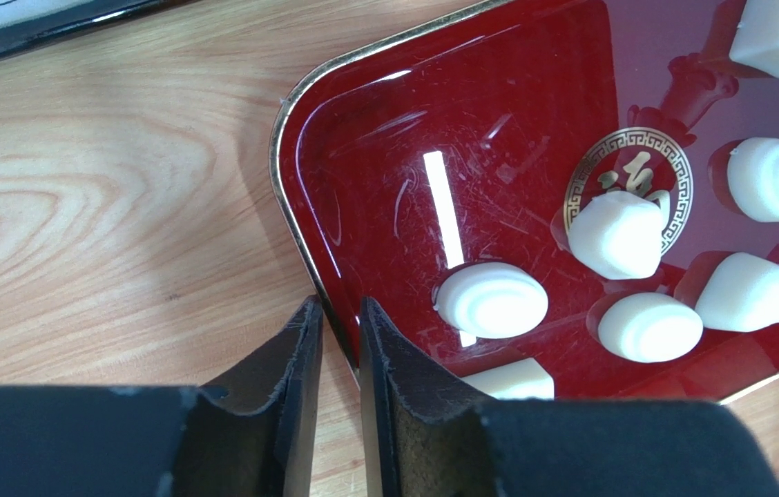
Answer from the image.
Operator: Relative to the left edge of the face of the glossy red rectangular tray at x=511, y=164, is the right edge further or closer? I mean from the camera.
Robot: Further.
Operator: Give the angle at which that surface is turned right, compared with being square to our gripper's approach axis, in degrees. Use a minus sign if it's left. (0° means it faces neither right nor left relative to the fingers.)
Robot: 12
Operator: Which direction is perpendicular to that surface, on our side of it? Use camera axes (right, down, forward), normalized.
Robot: (0.27, 0.21, -0.94)
